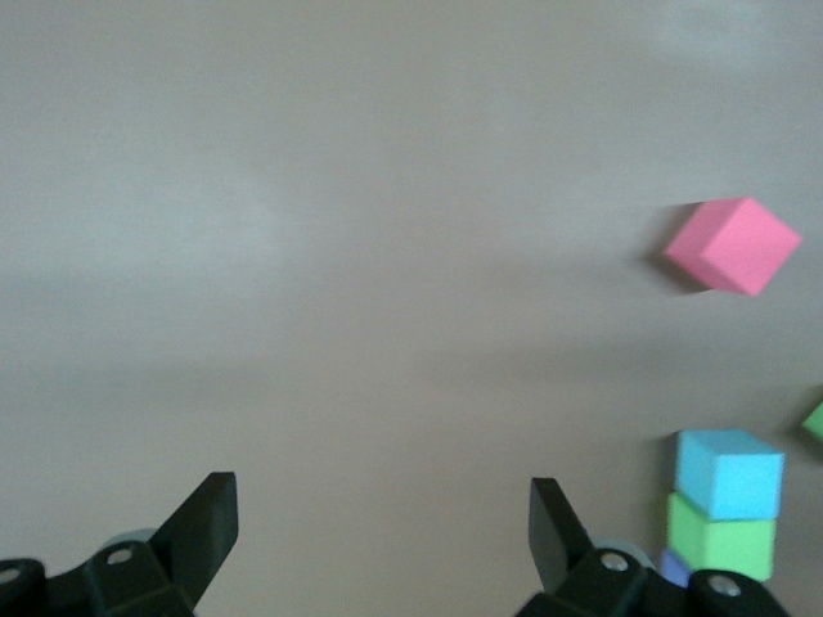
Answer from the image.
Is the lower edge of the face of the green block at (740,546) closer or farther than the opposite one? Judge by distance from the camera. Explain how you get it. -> Normal (right, down, forward): (-0.05, 0.10, -0.99)
Result: farther
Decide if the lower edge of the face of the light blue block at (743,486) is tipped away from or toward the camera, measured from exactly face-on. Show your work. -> Normal (right, down, forward): (-0.05, 0.07, -1.00)
Result: away
